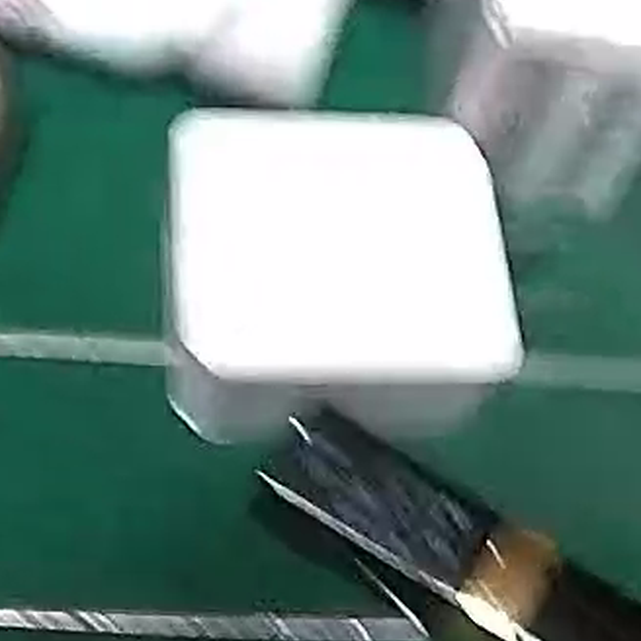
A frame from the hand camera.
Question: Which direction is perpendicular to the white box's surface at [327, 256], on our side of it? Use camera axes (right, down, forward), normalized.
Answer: (0.17, -0.47, -0.87)

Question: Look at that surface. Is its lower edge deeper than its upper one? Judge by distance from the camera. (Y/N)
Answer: N

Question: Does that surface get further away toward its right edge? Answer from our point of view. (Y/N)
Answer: Y

